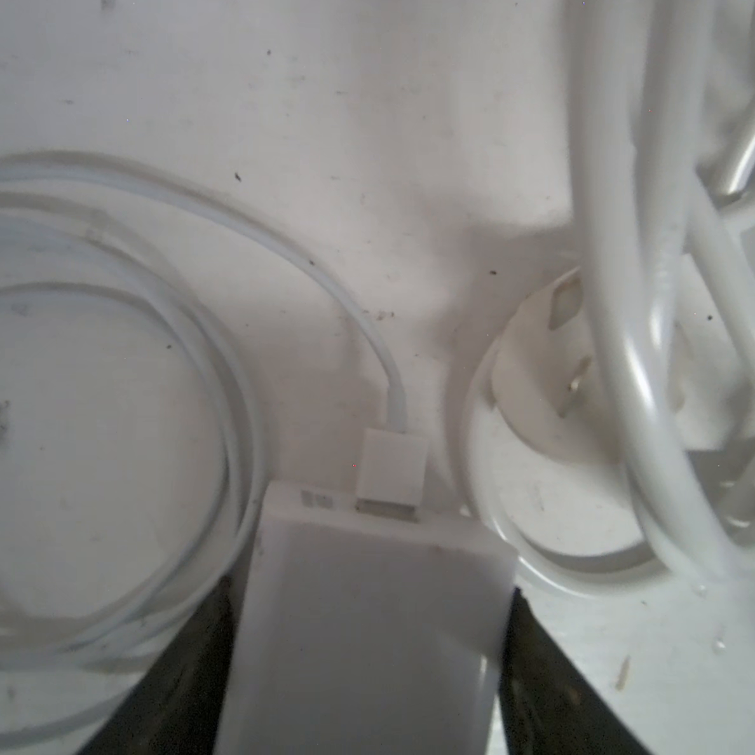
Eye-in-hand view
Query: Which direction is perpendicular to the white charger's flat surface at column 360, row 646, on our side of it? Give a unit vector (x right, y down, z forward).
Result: (0.15, 0.02, -0.99)
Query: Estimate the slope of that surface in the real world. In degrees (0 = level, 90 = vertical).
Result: 3°.
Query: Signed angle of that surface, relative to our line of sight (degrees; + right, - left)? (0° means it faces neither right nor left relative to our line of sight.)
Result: 7
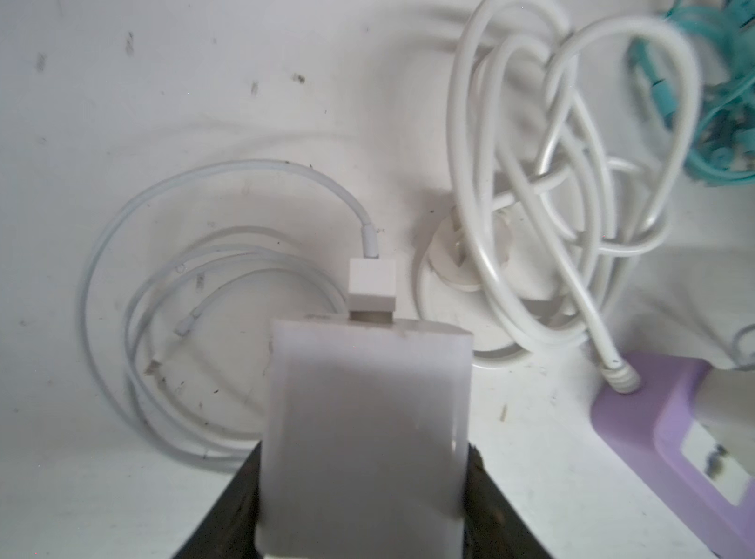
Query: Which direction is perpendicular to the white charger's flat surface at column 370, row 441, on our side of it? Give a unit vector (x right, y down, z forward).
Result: (0.06, -0.03, -1.00)
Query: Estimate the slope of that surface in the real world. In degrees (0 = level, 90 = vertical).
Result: 11°.
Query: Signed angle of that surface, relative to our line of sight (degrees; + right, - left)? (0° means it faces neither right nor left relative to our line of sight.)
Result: 2
